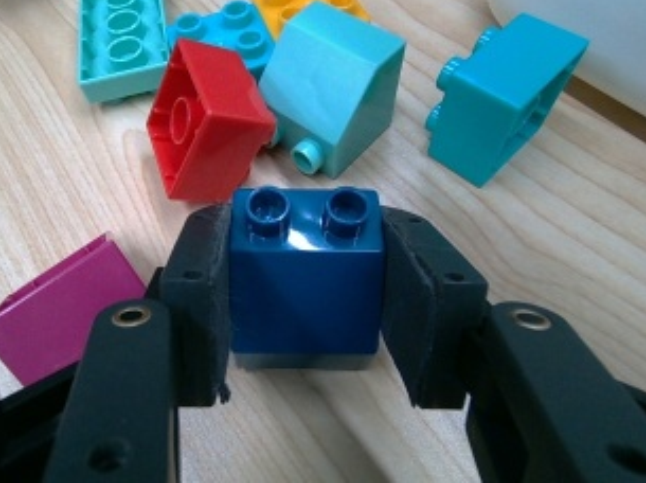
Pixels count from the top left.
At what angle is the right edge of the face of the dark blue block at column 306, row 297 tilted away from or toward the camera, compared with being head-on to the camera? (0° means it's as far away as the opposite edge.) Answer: away by 1°
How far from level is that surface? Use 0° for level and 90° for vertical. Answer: 40°
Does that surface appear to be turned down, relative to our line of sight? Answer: yes
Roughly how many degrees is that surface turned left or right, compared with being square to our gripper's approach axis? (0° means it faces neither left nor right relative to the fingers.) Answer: left by 4°
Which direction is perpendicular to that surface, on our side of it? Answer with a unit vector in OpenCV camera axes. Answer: x=0.06, y=0.20, z=-0.98
